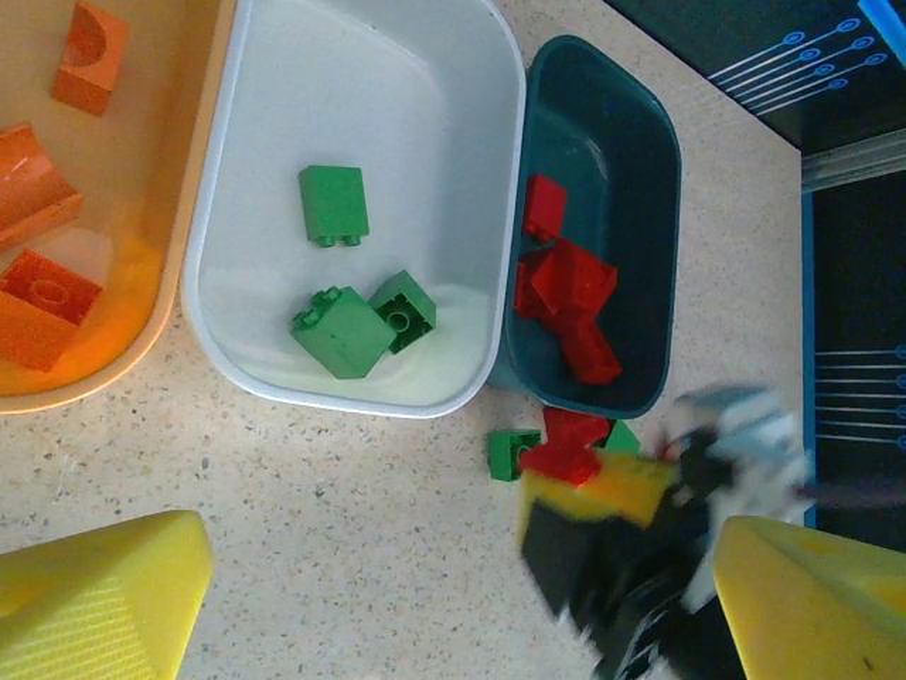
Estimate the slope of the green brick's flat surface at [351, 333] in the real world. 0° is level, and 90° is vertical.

2°

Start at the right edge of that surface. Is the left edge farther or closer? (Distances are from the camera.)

closer

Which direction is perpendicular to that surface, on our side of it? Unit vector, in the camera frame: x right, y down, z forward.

x=0.58, y=-0.04, z=-0.82

